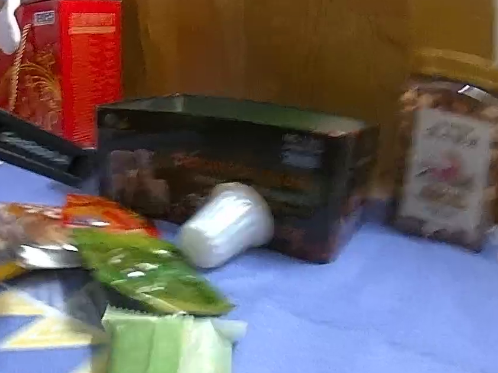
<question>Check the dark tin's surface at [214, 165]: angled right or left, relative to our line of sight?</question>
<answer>Left</answer>
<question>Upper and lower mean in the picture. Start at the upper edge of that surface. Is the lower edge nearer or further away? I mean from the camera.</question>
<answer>Further away</answer>
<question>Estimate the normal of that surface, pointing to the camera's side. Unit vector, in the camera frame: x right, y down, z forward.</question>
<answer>(-0.47, 0.22, -0.85)</answer>
